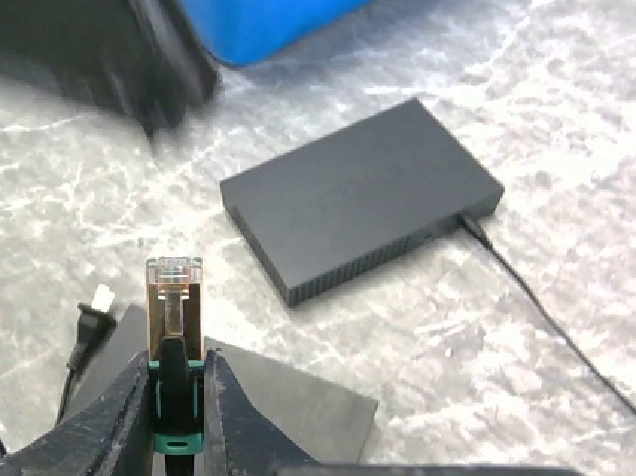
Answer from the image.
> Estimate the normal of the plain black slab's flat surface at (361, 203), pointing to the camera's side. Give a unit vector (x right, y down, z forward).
[0.05, -0.57, -0.82]
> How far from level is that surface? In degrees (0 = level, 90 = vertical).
0 deg
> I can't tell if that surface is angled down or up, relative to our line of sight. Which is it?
Up
